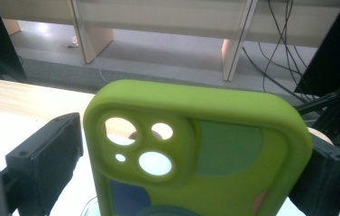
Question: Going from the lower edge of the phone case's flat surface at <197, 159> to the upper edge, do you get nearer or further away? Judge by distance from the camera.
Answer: nearer

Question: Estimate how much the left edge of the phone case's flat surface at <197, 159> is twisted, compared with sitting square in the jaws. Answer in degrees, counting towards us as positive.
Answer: -10

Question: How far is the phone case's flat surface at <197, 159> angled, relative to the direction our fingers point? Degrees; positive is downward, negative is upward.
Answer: 11

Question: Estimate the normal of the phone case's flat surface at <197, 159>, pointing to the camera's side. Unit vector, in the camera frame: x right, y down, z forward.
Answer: (-0.07, 0.47, -0.88)

